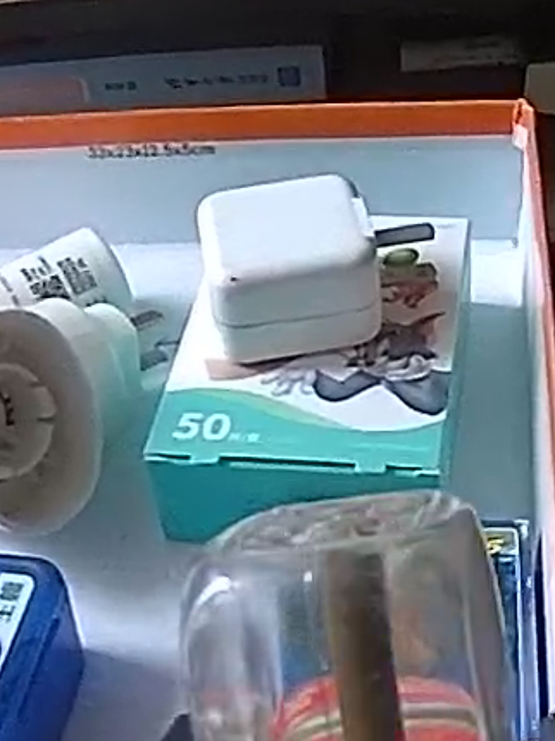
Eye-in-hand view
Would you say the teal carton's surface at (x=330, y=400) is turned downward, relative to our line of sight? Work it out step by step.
Normal (right, down, forward): (-0.10, -0.74, -0.67)
Result: no

